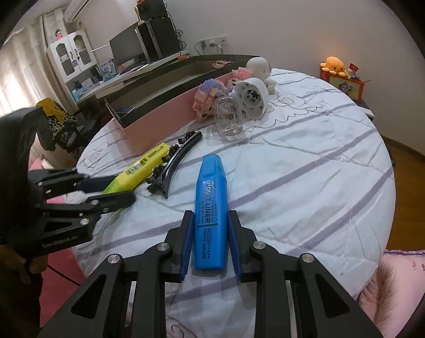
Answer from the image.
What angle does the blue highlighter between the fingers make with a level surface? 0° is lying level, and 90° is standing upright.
3°.

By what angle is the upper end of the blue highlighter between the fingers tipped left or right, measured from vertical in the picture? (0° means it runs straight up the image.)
Right by 1°.

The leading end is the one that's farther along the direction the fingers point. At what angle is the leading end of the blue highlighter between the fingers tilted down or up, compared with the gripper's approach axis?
Up by 37°.

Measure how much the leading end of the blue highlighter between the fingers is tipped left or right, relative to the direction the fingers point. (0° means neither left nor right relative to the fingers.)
Right by 1°.

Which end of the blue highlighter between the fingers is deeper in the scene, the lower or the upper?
Upper.

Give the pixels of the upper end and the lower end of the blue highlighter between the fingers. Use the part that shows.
(211, 154) and (210, 270)

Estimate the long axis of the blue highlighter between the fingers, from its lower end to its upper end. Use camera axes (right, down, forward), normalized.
x=0.00, y=-0.76, z=0.65

